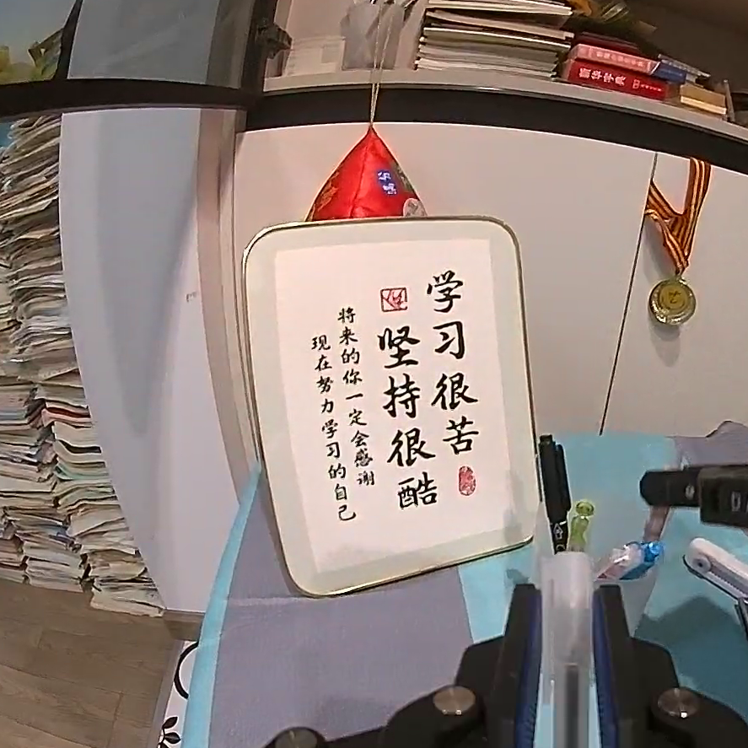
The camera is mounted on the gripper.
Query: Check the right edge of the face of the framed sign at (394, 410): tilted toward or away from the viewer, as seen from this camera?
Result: Away from the viewer
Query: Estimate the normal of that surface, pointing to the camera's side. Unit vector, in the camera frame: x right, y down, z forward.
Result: (0.18, -0.03, -0.98)
